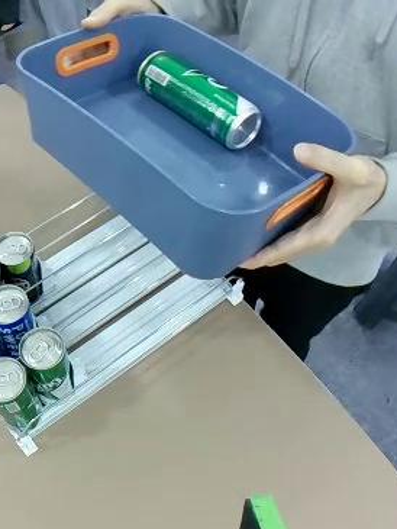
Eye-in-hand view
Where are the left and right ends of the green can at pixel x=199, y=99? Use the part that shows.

x=142, y=62 and x=254, y=139

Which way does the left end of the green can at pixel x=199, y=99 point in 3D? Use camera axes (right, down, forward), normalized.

(-0.69, -0.65, 0.30)

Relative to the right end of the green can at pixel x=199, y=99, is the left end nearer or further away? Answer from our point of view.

further away

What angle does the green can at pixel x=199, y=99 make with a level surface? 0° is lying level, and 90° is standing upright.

1°

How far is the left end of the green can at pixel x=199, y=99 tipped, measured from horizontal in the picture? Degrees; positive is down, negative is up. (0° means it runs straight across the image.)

-35

